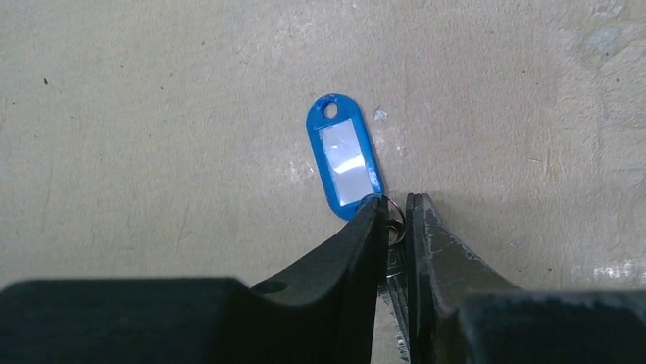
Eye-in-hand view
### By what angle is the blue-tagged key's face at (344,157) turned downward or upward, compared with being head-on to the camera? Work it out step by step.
Normal (right, down, forward): (-0.43, 0.06, -0.90)
Result: 0 degrees

